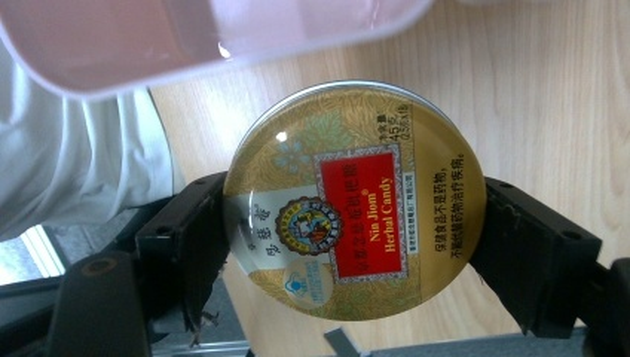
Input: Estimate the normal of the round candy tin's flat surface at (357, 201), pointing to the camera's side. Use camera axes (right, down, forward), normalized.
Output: x=-0.01, y=0.31, z=-0.95
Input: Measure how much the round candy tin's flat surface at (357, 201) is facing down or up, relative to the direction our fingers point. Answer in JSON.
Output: {"direction": "down", "degrees": 1}
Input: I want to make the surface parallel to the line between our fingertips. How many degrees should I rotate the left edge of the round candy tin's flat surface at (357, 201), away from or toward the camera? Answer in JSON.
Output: {"turn": "toward", "degrees": 1}
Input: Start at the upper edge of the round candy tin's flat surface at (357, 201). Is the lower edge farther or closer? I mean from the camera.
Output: Farther
